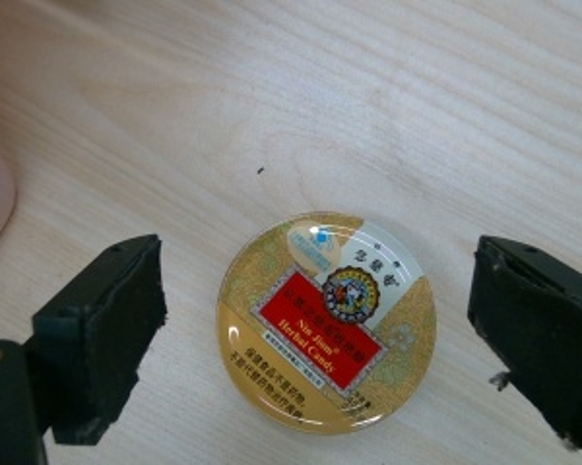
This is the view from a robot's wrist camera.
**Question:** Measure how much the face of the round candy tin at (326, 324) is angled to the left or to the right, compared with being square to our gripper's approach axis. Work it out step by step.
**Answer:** Normal (right, down, forward): (0.03, -0.08, -1.00)
Fingers: (-0.03, -0.31, 0.95)
Result: 0 deg.

